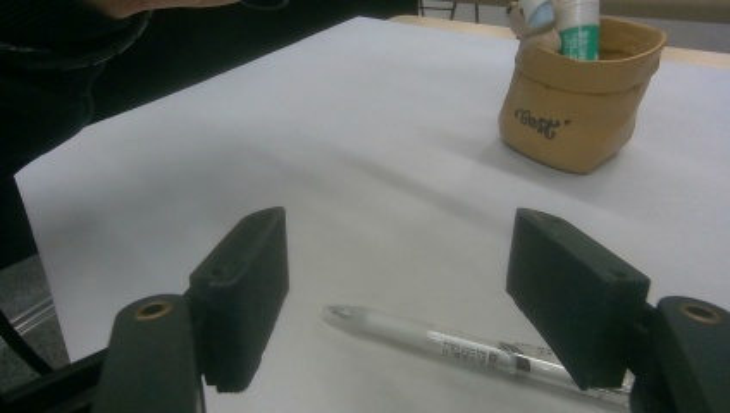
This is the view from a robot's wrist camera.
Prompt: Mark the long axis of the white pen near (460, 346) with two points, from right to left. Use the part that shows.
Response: (632, 394) and (324, 308)

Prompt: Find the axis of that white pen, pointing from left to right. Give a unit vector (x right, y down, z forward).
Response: (0.92, 0.15, -0.38)

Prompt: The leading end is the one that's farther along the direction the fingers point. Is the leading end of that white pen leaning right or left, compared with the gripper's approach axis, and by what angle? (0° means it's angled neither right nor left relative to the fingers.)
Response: left by 66 degrees

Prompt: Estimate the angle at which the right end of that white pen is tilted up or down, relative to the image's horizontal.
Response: down by 16 degrees

